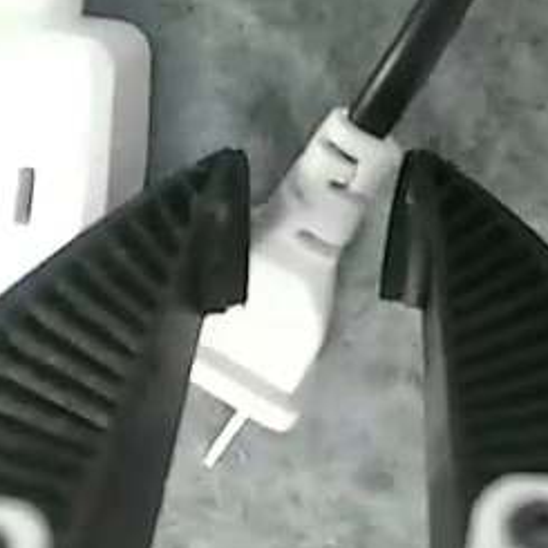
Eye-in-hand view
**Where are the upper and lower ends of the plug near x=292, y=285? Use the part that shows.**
x=360, y=118 and x=217, y=469

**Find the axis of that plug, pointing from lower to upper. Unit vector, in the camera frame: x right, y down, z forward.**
[0.35, -0.84, -0.42]

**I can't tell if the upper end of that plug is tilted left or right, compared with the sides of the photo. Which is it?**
right

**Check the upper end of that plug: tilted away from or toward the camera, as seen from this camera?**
toward the camera

